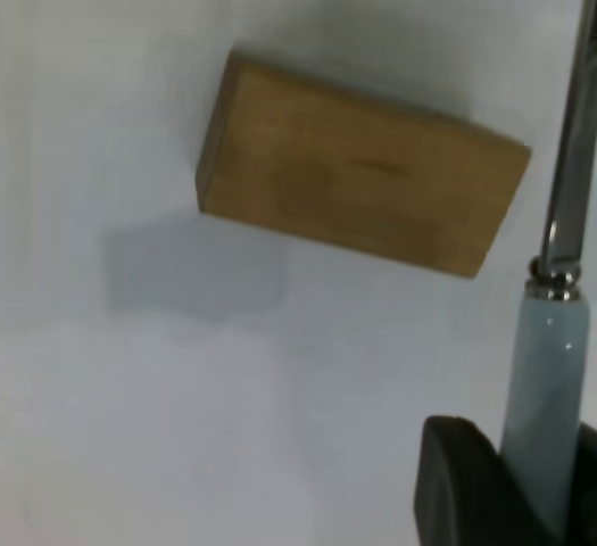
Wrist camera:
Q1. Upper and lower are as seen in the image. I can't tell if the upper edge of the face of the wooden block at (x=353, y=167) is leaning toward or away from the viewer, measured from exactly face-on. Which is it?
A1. toward the viewer

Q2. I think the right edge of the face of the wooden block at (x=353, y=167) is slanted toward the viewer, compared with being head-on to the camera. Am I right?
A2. no

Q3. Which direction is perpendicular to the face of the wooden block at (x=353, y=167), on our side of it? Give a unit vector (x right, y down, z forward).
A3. (0.19, 0.33, -0.93)

